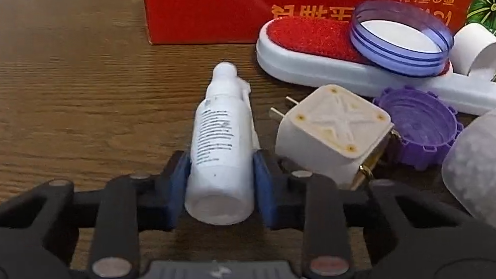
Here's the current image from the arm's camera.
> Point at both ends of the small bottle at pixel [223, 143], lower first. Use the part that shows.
[215, 224] and [230, 62]
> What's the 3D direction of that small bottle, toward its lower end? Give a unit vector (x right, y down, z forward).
x=-0.01, y=0.70, z=-0.72
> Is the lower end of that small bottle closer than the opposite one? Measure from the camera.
yes
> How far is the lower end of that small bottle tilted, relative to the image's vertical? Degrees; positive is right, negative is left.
-5
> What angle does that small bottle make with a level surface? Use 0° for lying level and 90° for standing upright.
2°
